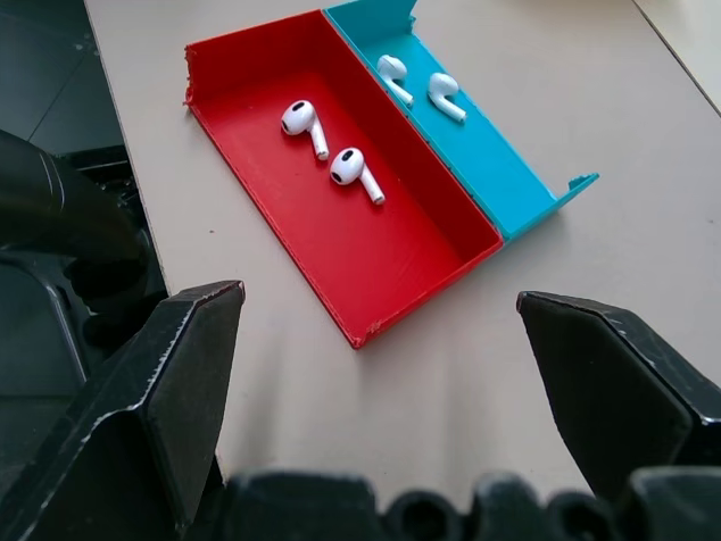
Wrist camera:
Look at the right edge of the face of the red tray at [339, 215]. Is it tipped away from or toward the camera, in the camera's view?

away

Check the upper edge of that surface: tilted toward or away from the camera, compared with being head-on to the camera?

away

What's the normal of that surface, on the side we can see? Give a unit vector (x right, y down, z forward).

[0.21, -0.38, -0.90]

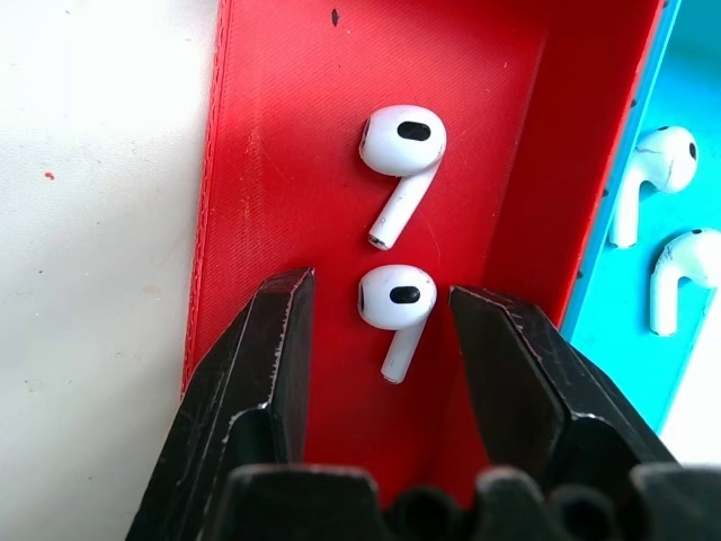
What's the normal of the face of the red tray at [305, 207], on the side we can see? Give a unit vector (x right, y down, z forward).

[0.19, 0.25, -0.95]

